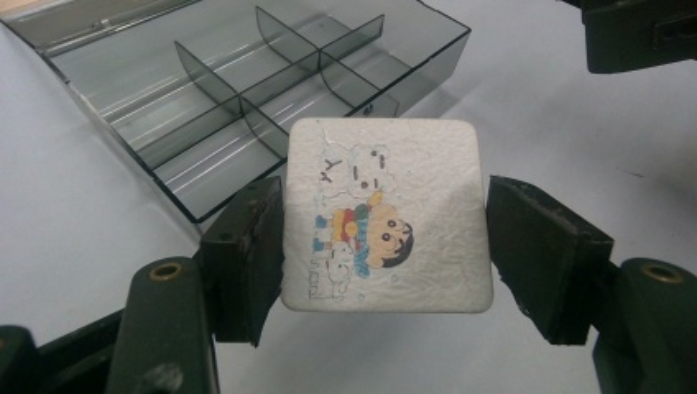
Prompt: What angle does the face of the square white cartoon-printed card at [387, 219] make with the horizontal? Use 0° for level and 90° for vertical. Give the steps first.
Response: Normal (right, down, forward): [-0.02, -0.28, -0.96]
Up: [0.09, -0.53, -0.84]
Result: 17 degrees

